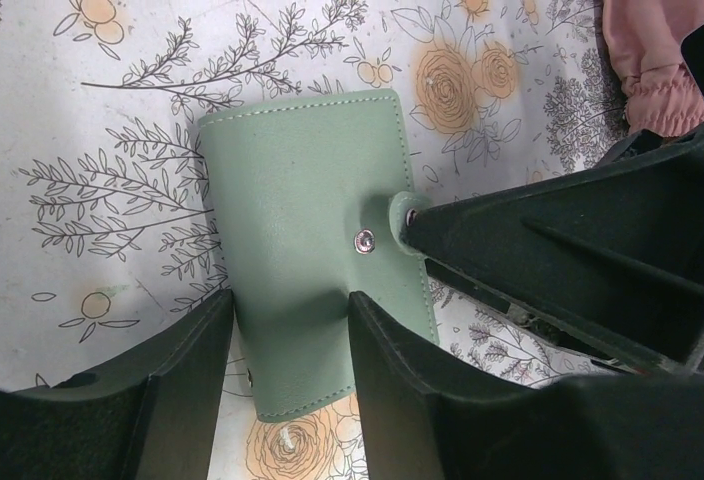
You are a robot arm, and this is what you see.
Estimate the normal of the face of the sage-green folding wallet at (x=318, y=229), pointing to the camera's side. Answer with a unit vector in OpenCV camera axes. [0.54, 0.02, -0.84]
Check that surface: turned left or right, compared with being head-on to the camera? Right.
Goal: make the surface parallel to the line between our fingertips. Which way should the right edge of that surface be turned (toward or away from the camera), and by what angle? Turn it 25 degrees toward the camera.
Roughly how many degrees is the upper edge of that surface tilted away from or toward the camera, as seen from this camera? 0 degrees.
